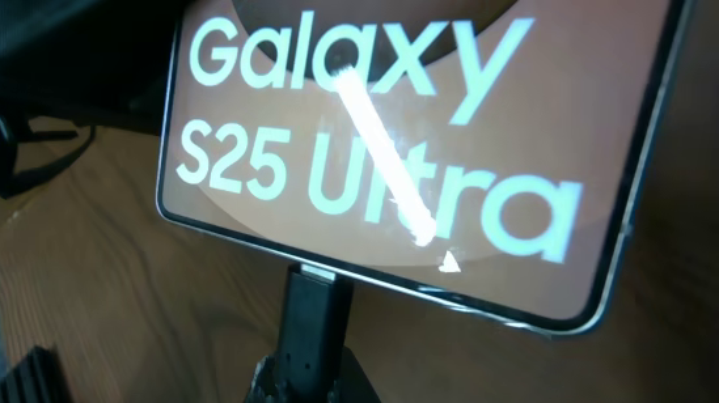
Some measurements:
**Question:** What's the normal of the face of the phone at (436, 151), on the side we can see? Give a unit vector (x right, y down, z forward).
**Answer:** x=-0.32, y=-0.03, z=-0.95

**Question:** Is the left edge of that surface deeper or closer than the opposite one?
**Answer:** deeper

